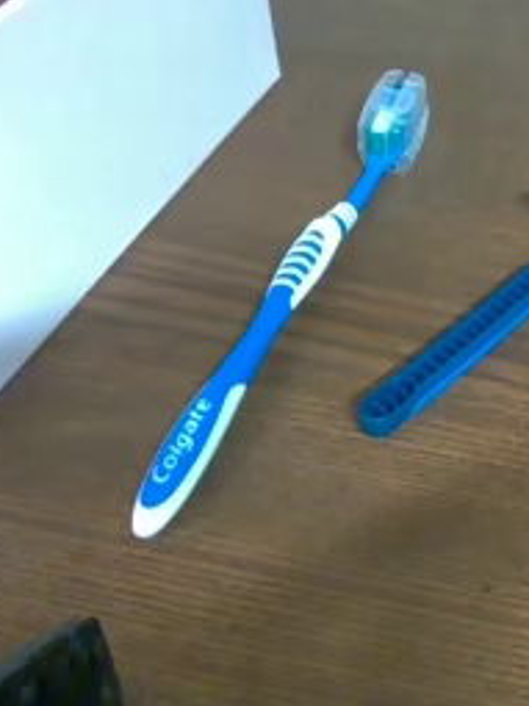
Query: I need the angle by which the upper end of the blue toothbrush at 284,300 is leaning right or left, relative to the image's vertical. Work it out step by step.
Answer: Ends: upper 429,82; lower 131,532
Result: 34° right
